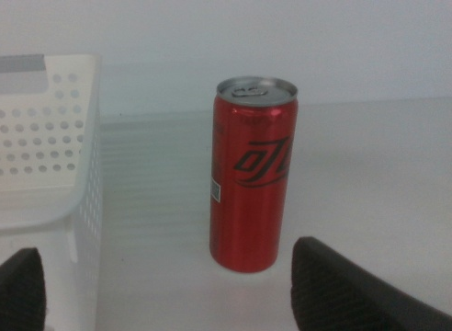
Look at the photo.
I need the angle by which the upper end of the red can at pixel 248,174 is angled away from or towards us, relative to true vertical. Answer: Towards us by 5 degrees
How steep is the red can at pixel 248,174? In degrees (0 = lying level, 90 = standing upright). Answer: 85 degrees
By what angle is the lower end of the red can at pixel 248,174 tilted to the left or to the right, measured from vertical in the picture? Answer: To the left by 3 degrees
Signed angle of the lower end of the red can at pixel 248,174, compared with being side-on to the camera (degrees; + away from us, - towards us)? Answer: 36
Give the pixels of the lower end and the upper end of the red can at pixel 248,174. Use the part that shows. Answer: 244,272 and 253,76
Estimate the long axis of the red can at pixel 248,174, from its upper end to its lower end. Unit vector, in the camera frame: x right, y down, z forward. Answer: [-0.01, 0.84, 0.54]
